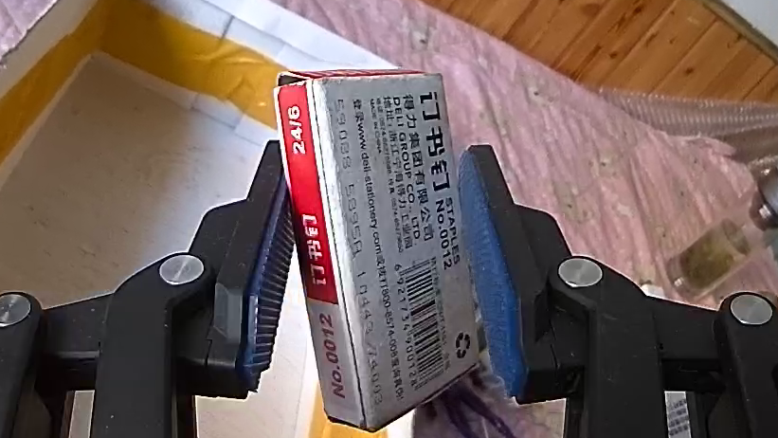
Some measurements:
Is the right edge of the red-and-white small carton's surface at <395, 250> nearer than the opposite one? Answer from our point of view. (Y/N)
N
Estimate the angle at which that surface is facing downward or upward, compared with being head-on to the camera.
6° downward
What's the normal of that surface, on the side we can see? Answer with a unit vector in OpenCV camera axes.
(0.67, 0.03, -0.74)
